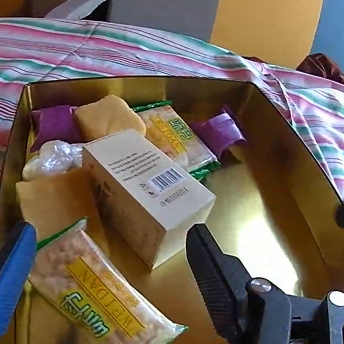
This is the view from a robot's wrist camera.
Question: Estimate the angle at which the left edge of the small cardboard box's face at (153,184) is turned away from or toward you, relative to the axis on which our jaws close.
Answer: toward by 3°

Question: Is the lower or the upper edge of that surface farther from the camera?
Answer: upper

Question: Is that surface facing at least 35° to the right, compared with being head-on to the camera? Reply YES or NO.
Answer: NO

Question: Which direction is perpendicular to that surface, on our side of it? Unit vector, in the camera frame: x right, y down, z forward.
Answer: [0.21, -0.71, -0.67]

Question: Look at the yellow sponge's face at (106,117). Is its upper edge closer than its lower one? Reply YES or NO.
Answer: NO

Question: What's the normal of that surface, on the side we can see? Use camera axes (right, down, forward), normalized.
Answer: [0.23, -0.56, -0.80]

